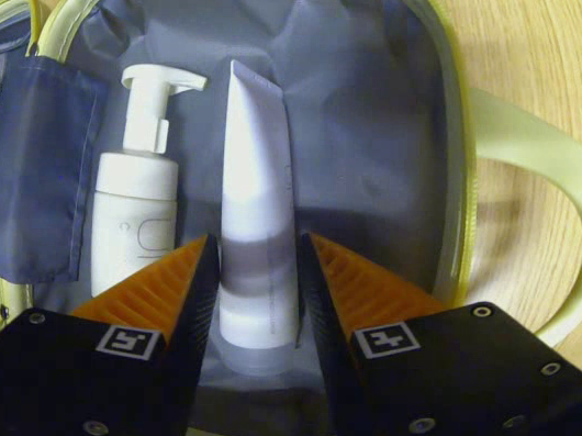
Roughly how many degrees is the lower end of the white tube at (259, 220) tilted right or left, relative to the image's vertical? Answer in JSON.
{"direction": "left", "degrees": 1}

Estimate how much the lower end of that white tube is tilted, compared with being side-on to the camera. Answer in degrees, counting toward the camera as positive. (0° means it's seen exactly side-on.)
-2

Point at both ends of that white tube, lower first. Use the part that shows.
(256, 375) and (260, 61)

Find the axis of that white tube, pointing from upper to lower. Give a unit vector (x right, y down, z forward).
x=0.01, y=1.00, z=0.02

